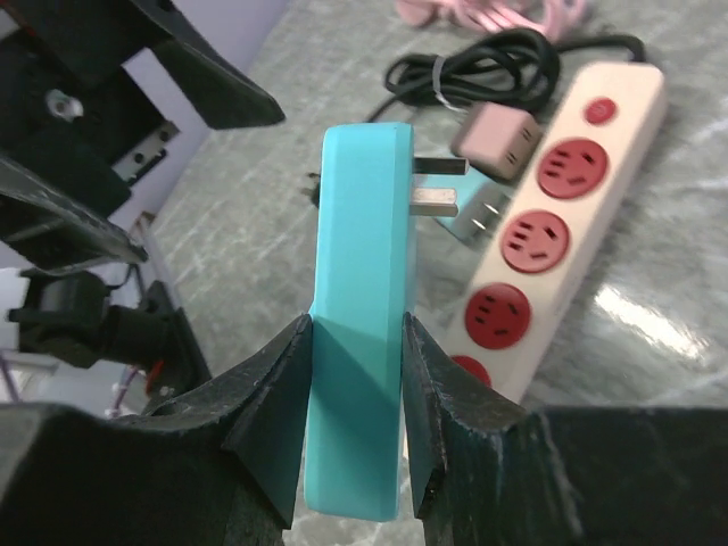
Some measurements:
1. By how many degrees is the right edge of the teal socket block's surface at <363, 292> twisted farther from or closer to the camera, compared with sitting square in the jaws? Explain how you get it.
Normal (right, down, forward): x=-0.13, y=-0.10, z=-0.99
Line between the fingertips: x=1.00, y=0.00, z=-0.03
Result: Closer to the camera by 6°.
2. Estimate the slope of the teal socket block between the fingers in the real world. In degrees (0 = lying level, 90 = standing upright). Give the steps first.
Ends: upper <367, 121>; lower <353, 521>
Axis, lower to upper (right, down, forward): x=0.03, y=-1.00, z=0.09
Up: x=-0.64, y=-0.33, z=-0.70
Result: 14°.
